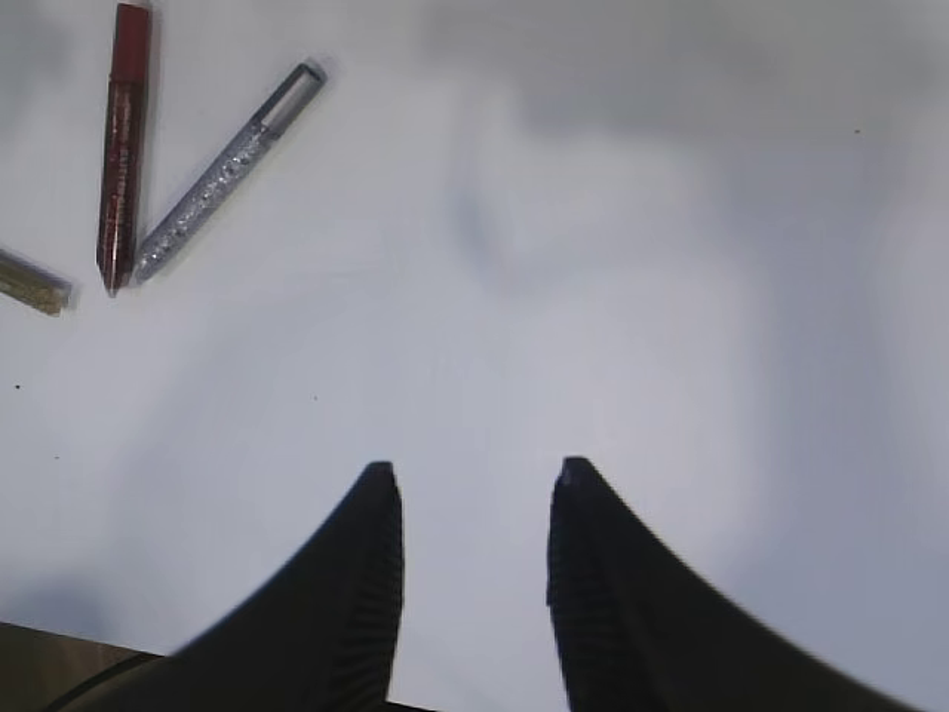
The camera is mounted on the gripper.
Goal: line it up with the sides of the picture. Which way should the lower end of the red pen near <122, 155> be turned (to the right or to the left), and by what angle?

Turn it right by 5°

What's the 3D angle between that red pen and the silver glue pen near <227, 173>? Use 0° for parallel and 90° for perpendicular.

38°

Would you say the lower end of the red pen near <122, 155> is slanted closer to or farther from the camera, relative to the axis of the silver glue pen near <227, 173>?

Closer

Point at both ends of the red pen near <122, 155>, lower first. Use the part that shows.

<111, 295> and <134, 5>

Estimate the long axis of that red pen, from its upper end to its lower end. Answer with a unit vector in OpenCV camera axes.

[-0.15, 0.97, 0.18]

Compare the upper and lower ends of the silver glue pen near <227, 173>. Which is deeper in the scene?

Lower

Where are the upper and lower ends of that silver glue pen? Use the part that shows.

<317, 68> and <134, 279>

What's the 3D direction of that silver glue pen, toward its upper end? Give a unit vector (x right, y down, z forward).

[0.71, -0.64, -0.30]

